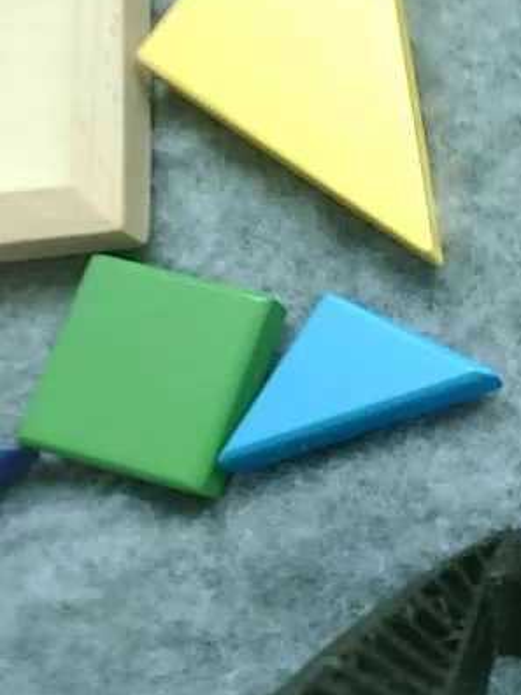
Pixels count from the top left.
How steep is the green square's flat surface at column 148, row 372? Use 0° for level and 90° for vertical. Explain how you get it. Normal (right, down, forward): (-0.39, -0.25, -0.89)
Up: (-0.41, -0.21, -0.89)
Result: 2 degrees
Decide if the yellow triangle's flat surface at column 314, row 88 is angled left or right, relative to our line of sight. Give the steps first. Normal (right, down, forward): (-0.40, -0.22, -0.89)
Result: left
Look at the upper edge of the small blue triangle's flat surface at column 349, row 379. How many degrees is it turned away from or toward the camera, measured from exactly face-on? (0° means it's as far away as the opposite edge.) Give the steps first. Normal (right, down, forward): (-0.42, -0.27, -0.87)
Result: away from the camera by 15 degrees
